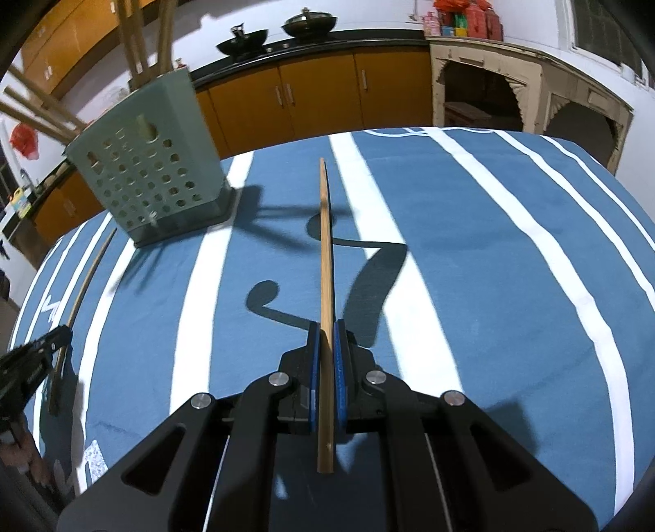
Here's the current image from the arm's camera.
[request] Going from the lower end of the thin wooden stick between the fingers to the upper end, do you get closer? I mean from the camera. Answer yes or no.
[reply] no
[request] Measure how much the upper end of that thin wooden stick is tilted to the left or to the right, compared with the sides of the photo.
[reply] 1 degree left
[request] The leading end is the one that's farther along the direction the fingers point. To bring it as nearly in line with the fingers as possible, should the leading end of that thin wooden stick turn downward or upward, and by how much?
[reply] turn it 34 degrees down
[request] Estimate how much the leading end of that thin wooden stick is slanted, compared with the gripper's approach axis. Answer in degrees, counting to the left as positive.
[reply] 1
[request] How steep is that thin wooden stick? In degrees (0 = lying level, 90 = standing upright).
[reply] 1 degree
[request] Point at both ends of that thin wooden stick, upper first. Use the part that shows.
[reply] <325, 158> and <328, 473>
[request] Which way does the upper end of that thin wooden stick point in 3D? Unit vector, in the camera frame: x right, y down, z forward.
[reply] x=-0.01, y=-0.76, z=0.65
